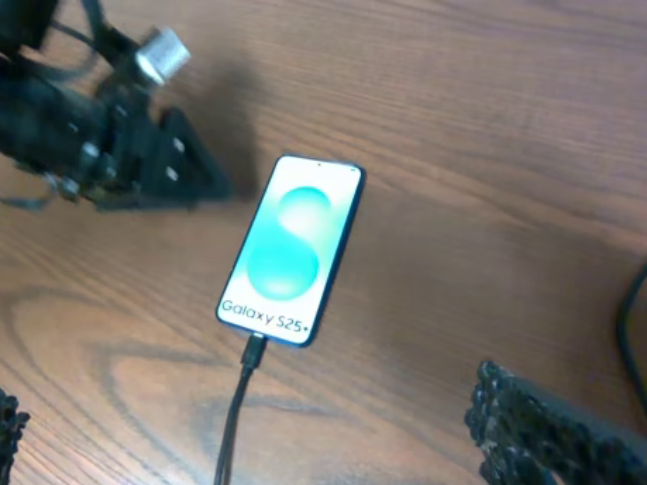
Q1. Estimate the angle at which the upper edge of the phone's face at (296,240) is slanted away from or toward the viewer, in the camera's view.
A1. away by 29 degrees

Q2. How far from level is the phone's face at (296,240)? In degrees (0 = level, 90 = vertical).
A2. 1 degree

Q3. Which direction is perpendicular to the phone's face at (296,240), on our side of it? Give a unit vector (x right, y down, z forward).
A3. (-0.02, -0.47, -0.88)

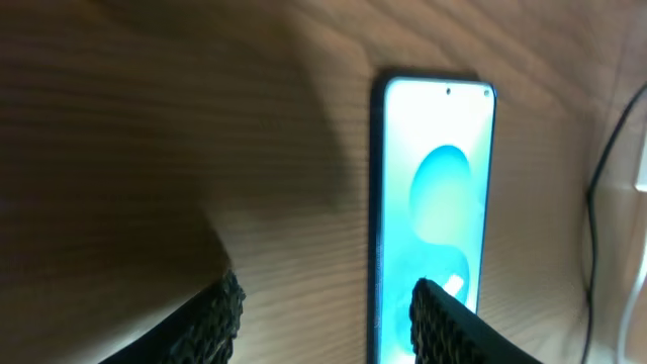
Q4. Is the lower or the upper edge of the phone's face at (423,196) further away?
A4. lower

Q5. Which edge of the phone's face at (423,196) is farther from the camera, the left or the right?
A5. right

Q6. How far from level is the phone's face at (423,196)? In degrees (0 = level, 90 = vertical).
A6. 2 degrees

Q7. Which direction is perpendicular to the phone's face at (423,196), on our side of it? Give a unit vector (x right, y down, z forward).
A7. (0.54, 0.15, -0.83)

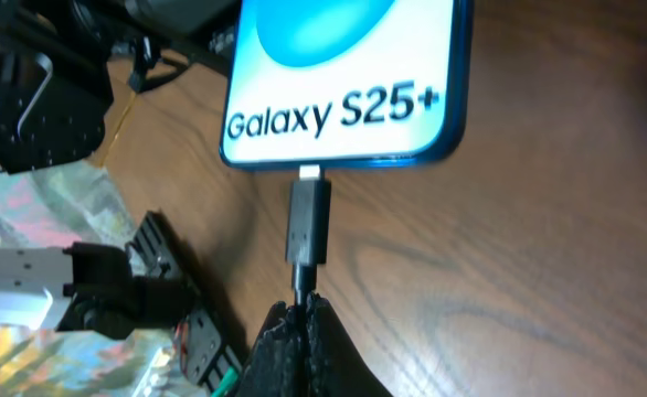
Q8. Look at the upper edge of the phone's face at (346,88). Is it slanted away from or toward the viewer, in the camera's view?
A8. away

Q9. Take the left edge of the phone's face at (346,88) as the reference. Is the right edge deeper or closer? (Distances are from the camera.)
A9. closer

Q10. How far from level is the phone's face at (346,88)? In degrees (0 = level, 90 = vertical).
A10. 10 degrees

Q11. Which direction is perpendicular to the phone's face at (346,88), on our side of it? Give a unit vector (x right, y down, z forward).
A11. (-0.56, -0.10, -0.82)

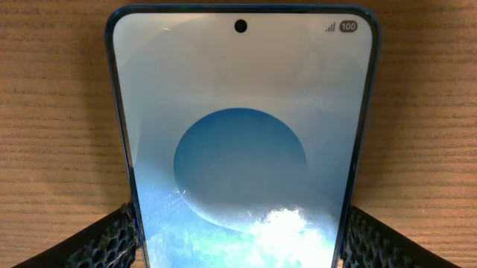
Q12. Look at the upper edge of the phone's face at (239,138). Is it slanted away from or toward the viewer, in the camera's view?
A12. toward

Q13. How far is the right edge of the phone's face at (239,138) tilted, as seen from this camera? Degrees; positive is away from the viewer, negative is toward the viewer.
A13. -1

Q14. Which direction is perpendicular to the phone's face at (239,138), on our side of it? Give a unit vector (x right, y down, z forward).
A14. (-0.01, 0.35, -0.94)

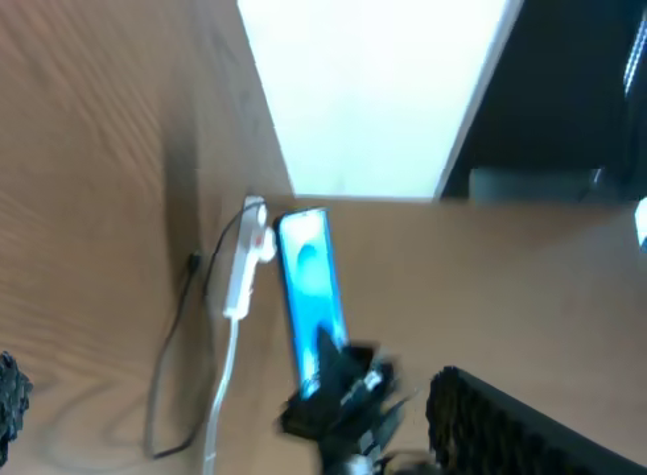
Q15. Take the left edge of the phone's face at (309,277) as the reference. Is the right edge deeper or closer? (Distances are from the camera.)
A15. deeper

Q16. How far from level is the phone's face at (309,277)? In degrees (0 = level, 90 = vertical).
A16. 42 degrees

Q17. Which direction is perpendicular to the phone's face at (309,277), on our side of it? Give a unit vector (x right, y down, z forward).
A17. (0.68, 0.03, -0.74)

